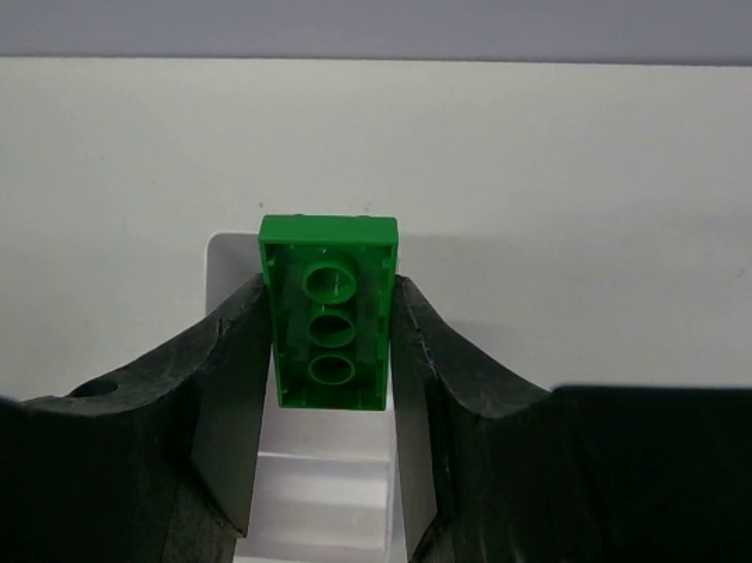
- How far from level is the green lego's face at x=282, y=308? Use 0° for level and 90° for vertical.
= 60°
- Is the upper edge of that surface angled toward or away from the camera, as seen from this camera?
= toward
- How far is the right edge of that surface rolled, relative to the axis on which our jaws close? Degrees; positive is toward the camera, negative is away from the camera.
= -2
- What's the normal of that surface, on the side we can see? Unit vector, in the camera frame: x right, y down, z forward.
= x=0.06, y=0.65, z=-0.76
